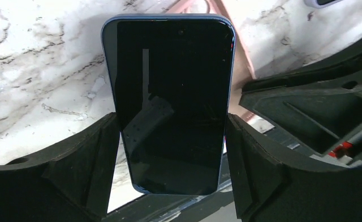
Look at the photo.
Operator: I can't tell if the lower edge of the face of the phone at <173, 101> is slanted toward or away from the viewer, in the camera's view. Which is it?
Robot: Away from the viewer.
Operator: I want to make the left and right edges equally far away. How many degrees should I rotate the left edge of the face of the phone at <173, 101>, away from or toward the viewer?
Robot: Turn it toward the viewer by 4 deg.
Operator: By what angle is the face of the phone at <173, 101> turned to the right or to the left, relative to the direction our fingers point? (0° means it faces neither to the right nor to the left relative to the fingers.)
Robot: To the left by 1 deg.
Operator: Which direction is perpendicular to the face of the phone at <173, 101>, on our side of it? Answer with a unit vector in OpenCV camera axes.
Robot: (-0.03, 0.57, -0.82)
